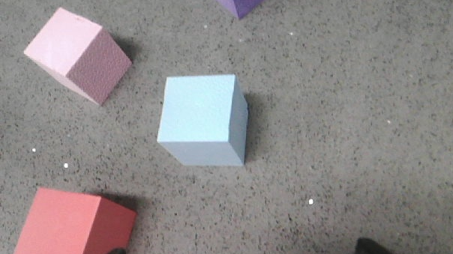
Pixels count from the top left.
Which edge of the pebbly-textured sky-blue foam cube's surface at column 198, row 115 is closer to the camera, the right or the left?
the right edge
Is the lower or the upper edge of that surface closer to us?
the lower edge
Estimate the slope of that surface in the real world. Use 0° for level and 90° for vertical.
1 deg
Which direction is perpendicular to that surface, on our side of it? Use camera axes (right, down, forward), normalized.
x=-0.23, y=-0.42, z=-0.88
